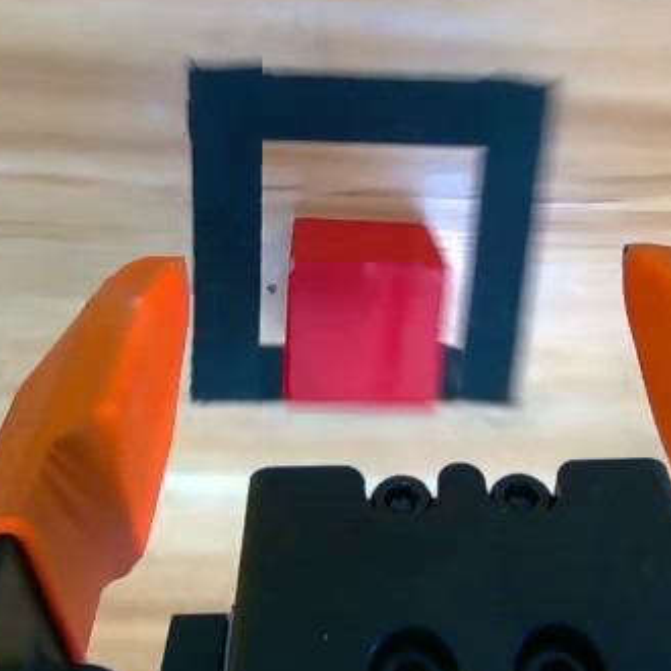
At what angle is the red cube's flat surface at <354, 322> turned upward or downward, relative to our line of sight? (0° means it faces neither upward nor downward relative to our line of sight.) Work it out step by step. Normal (right, down, forward): (0.05, 0.49, -0.87)
Result: Down by 28°
